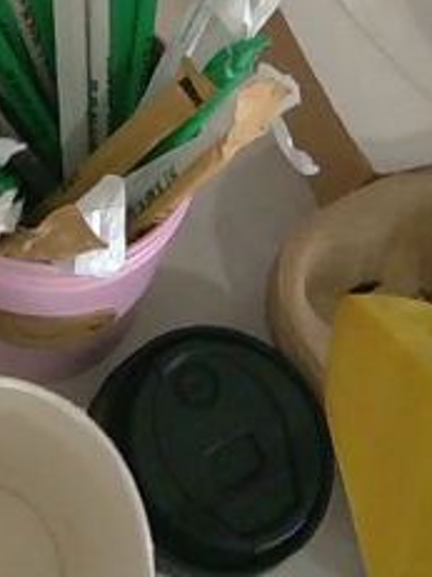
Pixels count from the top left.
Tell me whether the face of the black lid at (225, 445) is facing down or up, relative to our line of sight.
Up

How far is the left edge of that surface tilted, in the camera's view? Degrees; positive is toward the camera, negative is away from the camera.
16

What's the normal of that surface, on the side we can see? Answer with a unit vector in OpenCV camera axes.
x=0.26, y=-0.32, z=-0.91

